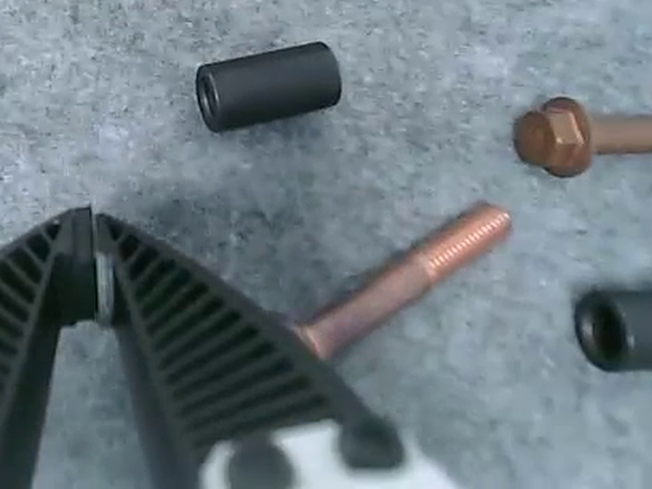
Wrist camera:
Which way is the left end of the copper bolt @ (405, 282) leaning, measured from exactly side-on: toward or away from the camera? toward
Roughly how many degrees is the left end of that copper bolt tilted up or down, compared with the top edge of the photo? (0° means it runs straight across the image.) down by 36 degrees
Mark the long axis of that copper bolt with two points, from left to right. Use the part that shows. (309, 351) and (506, 210)
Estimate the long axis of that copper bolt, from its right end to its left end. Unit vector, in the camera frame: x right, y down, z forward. x=-0.73, y=0.50, z=-0.47
